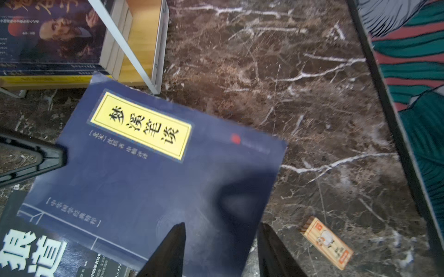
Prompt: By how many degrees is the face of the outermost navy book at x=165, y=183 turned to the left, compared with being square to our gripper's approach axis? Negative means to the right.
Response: 1

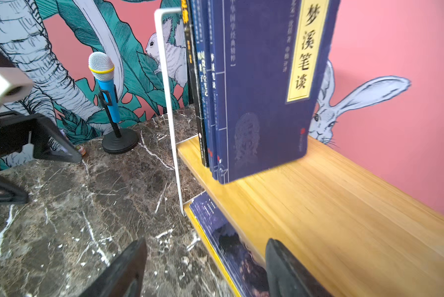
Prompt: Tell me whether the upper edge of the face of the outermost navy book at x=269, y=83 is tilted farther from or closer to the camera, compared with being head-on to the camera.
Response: closer

